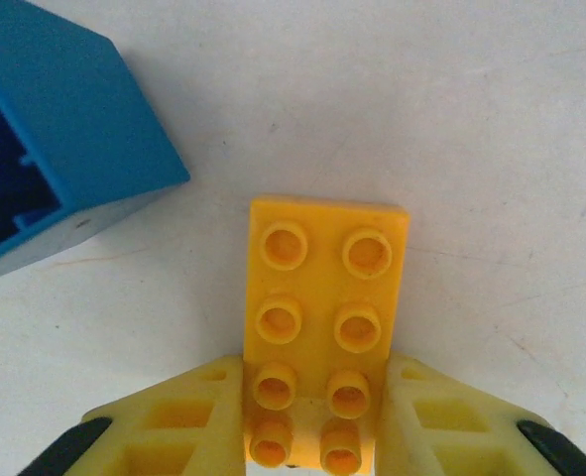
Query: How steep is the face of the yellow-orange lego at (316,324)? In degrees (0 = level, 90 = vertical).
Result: 1 deg
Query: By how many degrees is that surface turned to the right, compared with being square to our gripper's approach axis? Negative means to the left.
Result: -3
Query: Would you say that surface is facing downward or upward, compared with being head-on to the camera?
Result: down
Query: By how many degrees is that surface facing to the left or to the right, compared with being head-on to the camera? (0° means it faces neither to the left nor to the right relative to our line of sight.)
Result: 3 deg left
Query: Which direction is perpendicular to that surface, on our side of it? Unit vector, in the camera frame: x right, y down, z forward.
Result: [-0.10, 0.25, -0.96]
